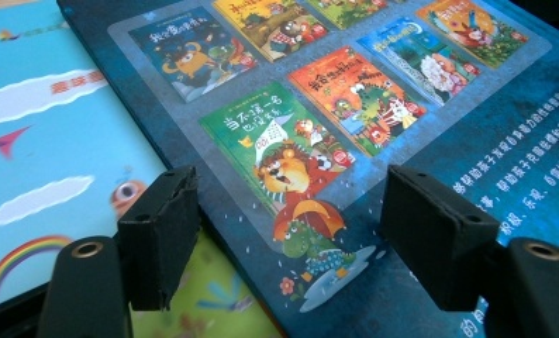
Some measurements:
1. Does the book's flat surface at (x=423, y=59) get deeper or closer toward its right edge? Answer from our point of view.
deeper
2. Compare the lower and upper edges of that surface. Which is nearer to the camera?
lower
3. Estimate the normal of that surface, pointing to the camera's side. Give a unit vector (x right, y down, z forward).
[0.15, -0.46, -0.87]
